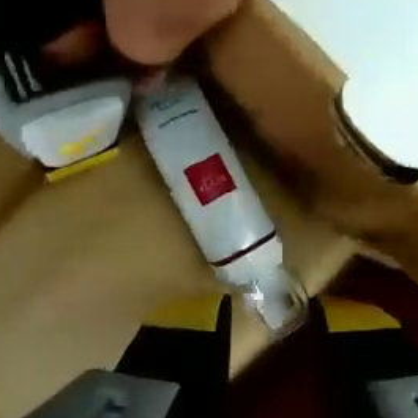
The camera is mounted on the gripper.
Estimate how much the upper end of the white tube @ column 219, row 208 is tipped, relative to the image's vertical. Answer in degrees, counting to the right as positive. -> -29
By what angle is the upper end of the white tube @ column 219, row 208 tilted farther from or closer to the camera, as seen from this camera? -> Closer to the camera by 8 degrees.
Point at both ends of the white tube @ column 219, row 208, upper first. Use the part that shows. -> column 155, row 87 and column 290, row 325
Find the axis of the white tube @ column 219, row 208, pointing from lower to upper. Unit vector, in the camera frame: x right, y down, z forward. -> [-0.49, -0.87, -0.10]
